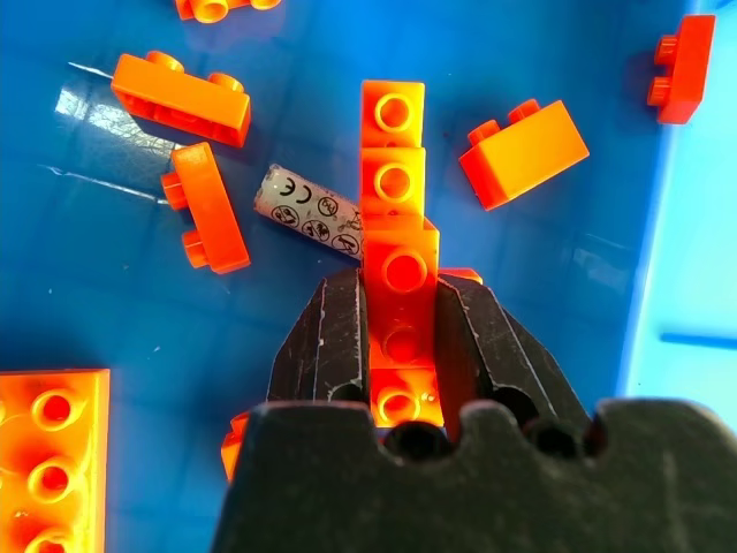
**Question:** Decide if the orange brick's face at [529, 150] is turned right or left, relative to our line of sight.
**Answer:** Right

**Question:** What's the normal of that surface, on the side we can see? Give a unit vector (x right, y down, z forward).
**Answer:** (0.24, -0.09, -0.97)

